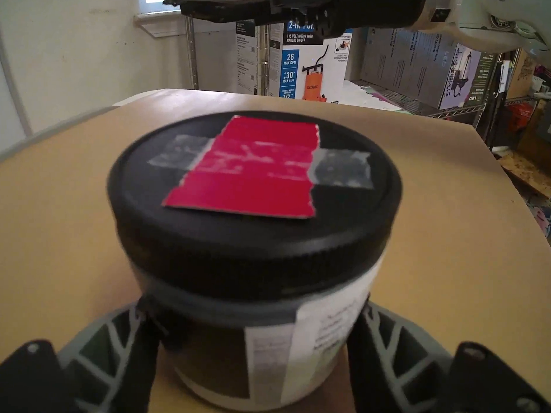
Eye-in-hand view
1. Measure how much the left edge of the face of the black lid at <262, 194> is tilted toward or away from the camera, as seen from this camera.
toward the camera by 5 deg
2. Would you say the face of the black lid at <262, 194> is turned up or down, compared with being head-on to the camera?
up
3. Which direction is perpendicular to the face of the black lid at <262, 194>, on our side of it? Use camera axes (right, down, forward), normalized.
[0.09, -0.76, -0.65]
